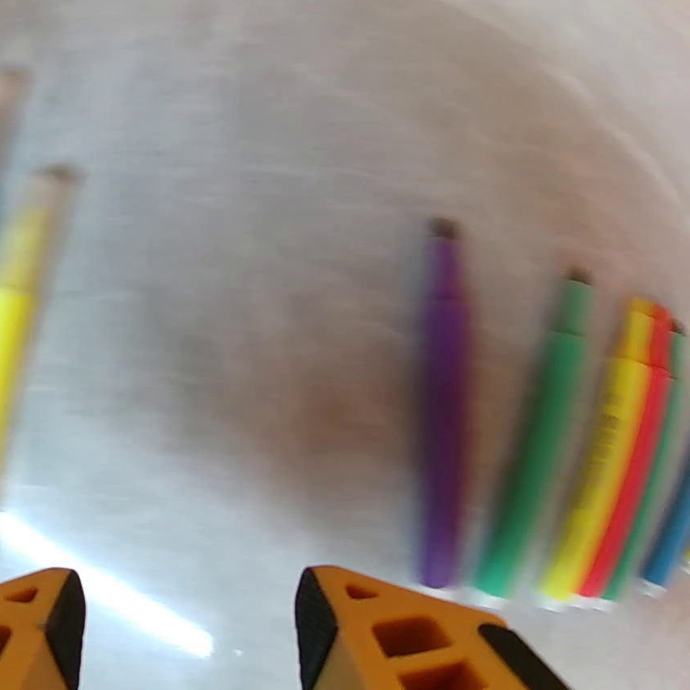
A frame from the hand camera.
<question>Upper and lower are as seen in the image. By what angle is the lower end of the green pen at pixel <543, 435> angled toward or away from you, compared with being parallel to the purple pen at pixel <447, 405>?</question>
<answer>7 degrees toward.</answer>
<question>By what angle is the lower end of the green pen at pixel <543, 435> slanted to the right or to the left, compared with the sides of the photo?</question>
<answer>16 degrees left.</answer>
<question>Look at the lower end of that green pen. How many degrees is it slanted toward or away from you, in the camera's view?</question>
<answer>4 degrees toward.</answer>
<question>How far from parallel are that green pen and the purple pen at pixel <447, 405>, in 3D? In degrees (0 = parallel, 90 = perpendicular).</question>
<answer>17 degrees.</answer>
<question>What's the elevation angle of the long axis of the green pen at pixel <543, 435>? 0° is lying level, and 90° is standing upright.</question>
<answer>2 degrees.</answer>
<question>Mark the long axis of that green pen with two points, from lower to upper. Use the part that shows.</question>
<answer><484, 593> and <577, 270></answer>
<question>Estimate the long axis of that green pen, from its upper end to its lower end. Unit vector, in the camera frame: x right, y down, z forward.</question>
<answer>(-0.29, 0.95, -0.12)</answer>
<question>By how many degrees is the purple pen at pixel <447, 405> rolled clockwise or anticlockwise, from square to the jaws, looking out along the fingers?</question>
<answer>4 degrees clockwise.</answer>
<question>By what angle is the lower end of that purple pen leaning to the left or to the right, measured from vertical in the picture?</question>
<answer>2 degrees left.</answer>
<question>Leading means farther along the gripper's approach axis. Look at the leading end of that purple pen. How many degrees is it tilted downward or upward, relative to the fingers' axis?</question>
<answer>52 degrees up.</answer>
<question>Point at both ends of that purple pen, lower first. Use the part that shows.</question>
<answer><430, 587> and <440, 219></answer>
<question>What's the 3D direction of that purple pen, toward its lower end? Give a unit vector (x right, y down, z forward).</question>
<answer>(0.00, 0.99, -0.12)</answer>
